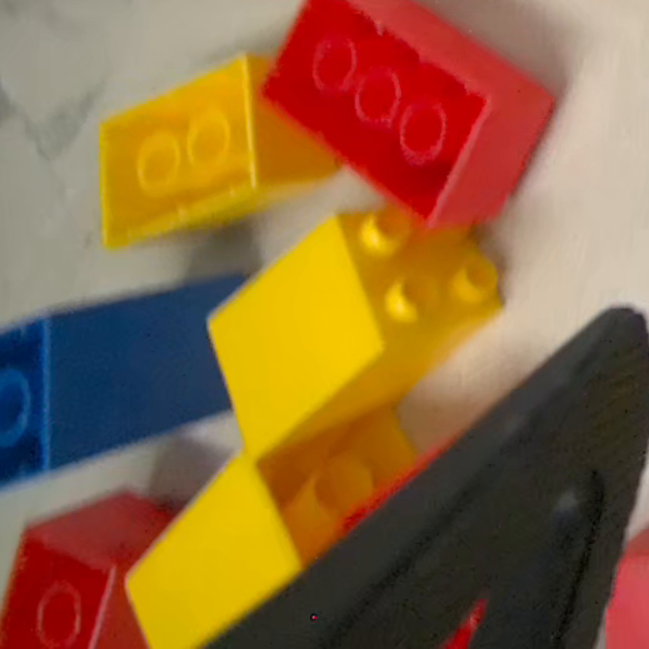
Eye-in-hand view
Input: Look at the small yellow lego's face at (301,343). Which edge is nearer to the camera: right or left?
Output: the right edge
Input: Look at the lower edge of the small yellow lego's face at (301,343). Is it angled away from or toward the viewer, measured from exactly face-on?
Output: away from the viewer
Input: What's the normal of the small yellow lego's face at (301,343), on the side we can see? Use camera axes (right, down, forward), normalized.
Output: x=-0.78, y=0.16, z=-0.61
